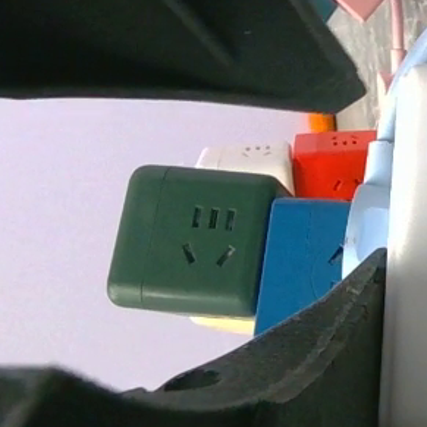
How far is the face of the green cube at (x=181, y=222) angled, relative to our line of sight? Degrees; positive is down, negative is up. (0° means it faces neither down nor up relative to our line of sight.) -4
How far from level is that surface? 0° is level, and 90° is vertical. 70°.
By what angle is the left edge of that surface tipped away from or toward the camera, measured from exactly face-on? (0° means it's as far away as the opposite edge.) Away by 21°.
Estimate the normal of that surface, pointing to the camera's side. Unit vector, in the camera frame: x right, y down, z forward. x=-0.32, y=-0.07, z=-0.95
